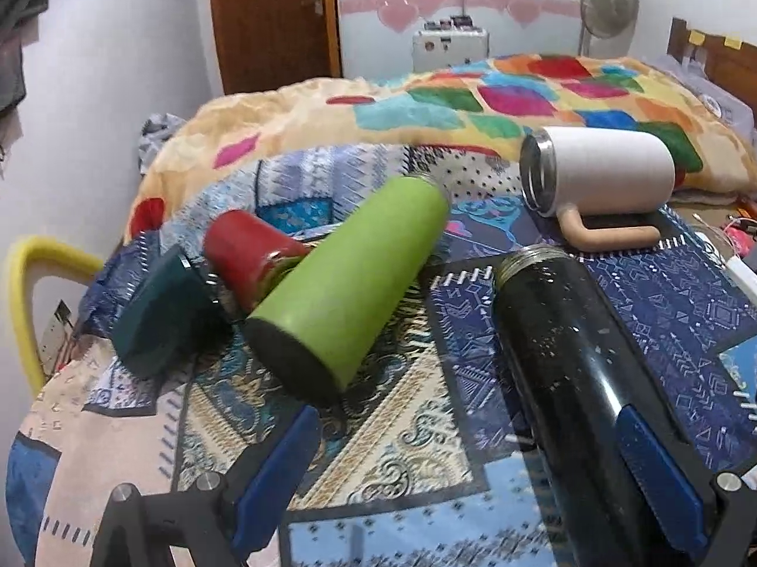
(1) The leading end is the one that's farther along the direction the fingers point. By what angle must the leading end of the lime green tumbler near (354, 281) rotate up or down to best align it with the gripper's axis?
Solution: turn it down by 29 degrees
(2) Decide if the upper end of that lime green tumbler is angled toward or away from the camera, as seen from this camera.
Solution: away
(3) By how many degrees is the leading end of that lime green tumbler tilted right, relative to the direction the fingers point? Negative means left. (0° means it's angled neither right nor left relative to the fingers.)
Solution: 20
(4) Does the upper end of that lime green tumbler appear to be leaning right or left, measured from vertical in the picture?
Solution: right
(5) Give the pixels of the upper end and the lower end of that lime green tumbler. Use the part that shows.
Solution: (438, 184) and (278, 384)
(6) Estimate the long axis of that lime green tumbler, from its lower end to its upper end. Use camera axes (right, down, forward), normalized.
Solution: (0.47, -0.62, 0.63)
